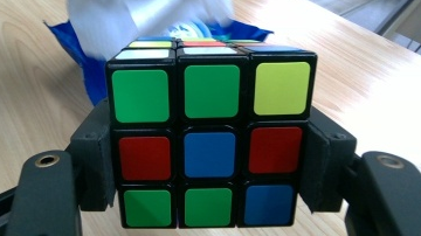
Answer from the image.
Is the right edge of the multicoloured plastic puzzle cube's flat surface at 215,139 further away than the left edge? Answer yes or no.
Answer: yes
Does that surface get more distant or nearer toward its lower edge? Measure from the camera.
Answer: more distant
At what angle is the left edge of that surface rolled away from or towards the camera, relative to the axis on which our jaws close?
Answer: towards the camera by 1°
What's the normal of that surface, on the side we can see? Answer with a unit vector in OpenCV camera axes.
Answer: (0.15, 0.34, -0.93)
